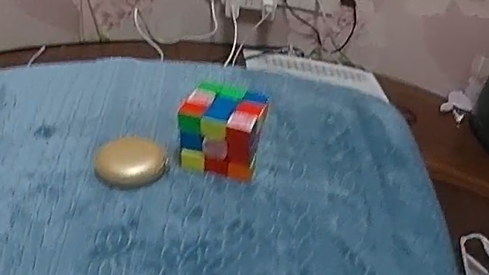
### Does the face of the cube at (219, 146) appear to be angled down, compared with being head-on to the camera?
yes

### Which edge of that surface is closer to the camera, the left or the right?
right

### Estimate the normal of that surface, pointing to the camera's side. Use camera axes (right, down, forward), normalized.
x=-0.25, y=0.55, z=-0.80

